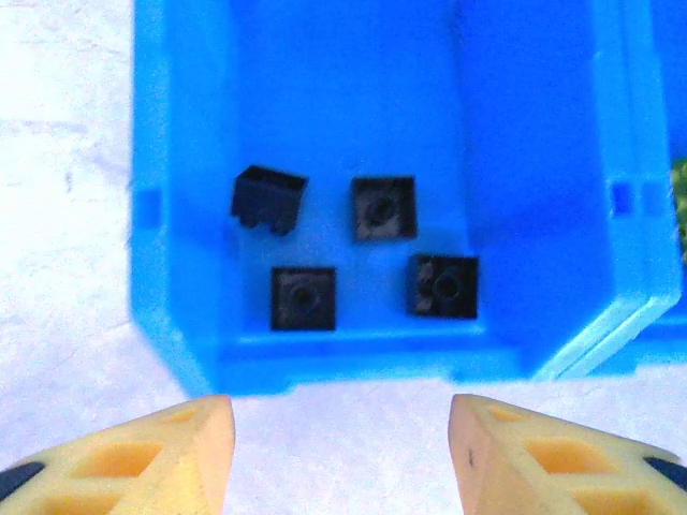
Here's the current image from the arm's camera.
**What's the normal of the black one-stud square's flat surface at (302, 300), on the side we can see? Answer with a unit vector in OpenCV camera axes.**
(0.10, -0.12, -0.99)

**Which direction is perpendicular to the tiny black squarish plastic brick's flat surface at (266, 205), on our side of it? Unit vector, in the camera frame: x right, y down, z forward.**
(0.00, 0.41, -0.91)

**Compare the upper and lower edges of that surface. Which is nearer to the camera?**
the upper edge

